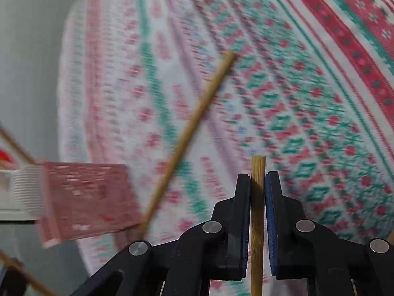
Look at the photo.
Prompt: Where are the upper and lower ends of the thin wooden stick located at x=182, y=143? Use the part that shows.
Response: x=233, y=52 and x=139, y=237

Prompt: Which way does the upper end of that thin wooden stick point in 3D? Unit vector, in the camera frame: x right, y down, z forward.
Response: [0.45, -0.82, -0.35]

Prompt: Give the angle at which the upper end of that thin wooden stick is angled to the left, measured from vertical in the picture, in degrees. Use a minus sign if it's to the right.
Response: -27

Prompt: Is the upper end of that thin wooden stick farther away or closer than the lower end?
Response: Closer

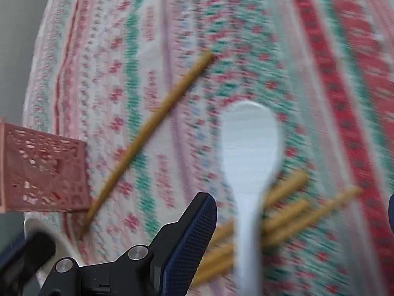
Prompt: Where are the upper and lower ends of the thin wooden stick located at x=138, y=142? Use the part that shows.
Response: x=211, y=52 and x=78, y=237

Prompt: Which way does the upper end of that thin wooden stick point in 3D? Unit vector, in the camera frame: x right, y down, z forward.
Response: [0.62, -0.70, -0.35]

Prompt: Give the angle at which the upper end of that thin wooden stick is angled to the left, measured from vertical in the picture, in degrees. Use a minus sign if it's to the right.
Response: -36

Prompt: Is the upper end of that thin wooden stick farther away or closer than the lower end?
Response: Closer

